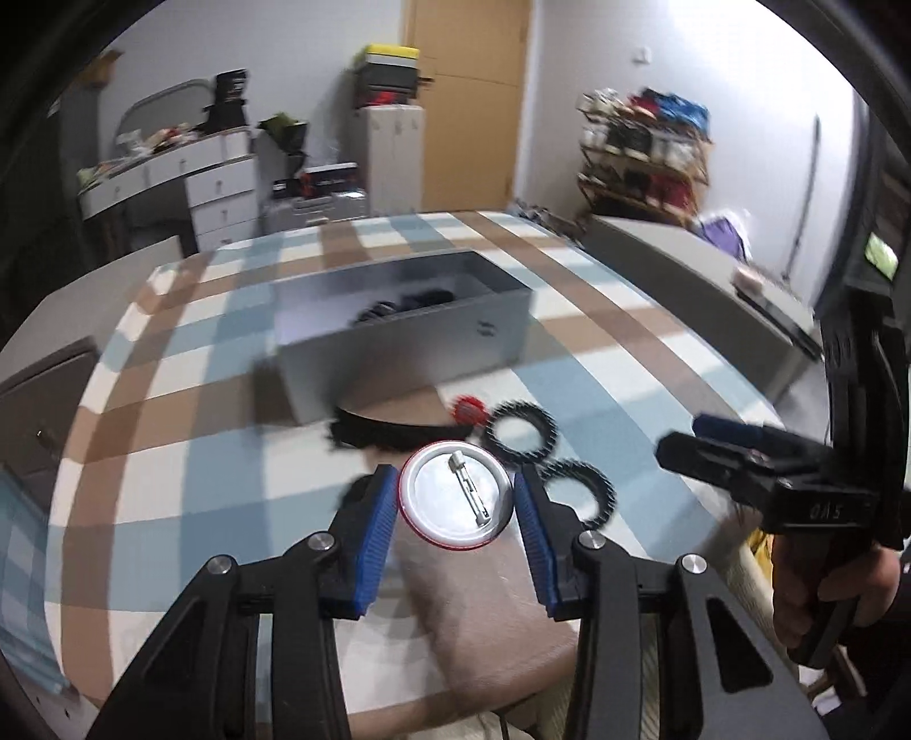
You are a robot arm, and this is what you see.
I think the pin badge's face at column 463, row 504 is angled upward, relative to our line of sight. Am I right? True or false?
true
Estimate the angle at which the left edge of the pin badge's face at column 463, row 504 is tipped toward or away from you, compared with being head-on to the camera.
5 degrees toward
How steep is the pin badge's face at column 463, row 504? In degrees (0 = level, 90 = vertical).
9 degrees
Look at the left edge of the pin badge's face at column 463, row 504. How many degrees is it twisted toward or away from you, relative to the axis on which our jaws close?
3 degrees toward
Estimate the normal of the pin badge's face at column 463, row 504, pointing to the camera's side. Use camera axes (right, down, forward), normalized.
(0.06, -0.66, -0.75)
